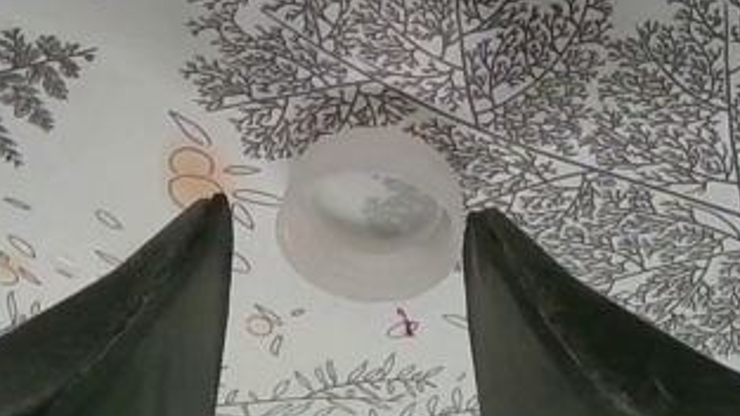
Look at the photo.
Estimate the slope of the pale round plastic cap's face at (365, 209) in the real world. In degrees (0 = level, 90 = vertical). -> 1 deg.
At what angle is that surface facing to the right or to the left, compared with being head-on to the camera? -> To the left by 8 deg.
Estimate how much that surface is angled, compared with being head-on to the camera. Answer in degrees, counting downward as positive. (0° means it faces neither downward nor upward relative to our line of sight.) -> 41
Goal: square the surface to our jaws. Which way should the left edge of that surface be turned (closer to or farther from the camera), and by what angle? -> Turn it closer to the camera by 6 deg.
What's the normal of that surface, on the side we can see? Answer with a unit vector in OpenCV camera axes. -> [-0.10, 0.65, -0.76]
